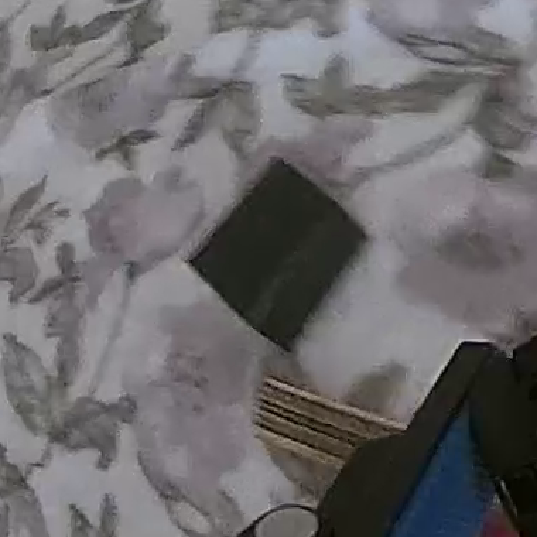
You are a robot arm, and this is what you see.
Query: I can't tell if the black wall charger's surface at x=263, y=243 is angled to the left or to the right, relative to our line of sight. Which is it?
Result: Left
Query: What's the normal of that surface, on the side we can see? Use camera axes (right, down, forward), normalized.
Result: [-0.48, -0.41, -0.78]
